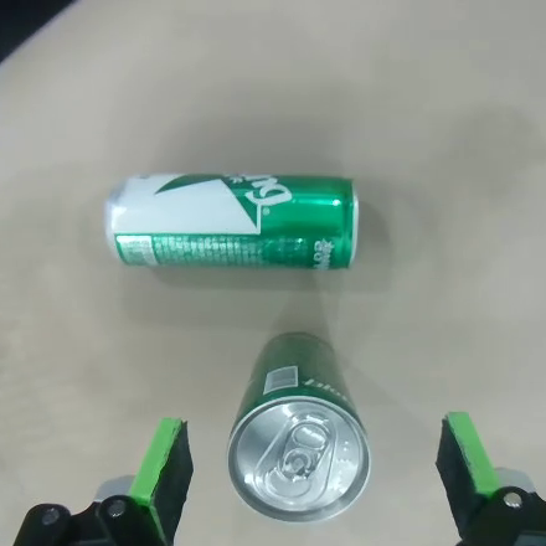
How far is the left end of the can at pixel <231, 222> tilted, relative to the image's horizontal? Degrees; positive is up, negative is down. 1
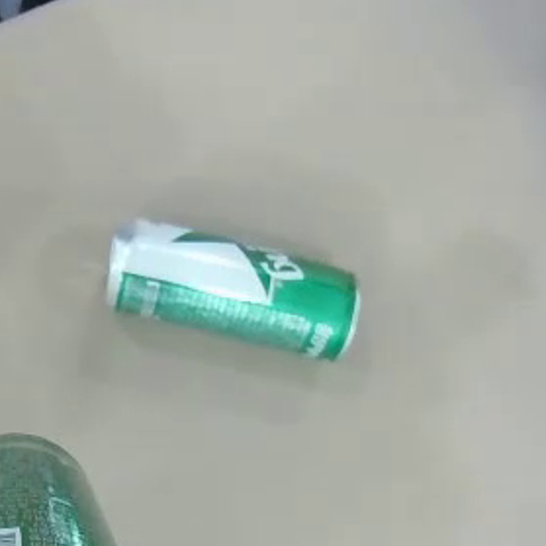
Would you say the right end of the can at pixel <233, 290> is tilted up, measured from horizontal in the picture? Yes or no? no
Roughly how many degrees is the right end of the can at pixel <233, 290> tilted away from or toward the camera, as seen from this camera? away by 8 degrees
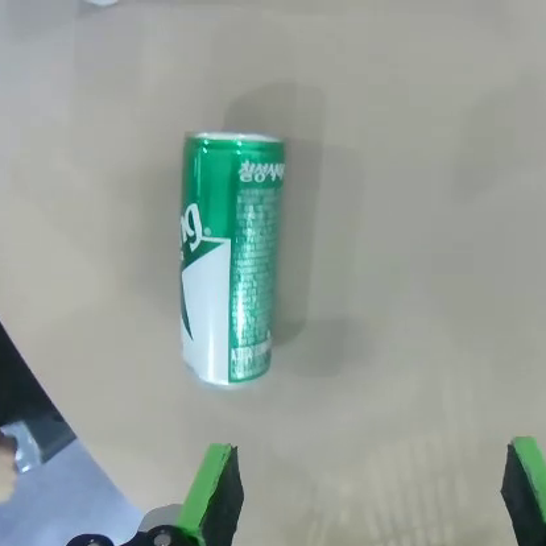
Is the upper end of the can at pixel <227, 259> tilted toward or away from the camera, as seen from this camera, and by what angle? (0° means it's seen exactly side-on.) toward by 17 degrees
